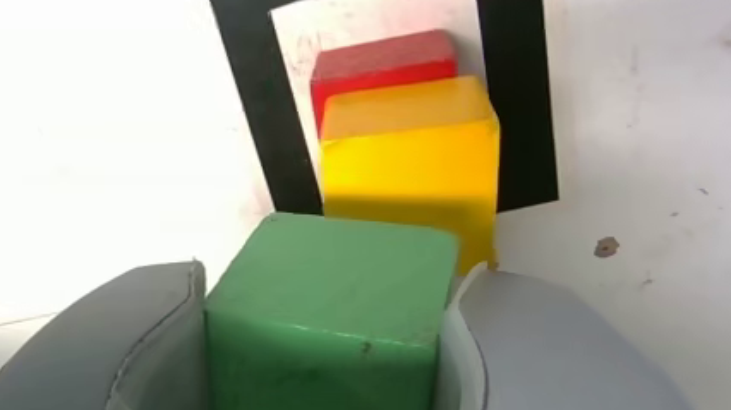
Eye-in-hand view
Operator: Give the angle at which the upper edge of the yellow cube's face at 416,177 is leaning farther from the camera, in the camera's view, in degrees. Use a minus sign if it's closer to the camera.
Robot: -16
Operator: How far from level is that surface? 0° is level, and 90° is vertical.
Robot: 9 degrees.
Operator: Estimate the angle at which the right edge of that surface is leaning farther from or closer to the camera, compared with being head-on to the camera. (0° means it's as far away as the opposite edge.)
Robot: 4 degrees closer.
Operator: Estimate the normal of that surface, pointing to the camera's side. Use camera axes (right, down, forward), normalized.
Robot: (-0.13, 0.31, -0.94)
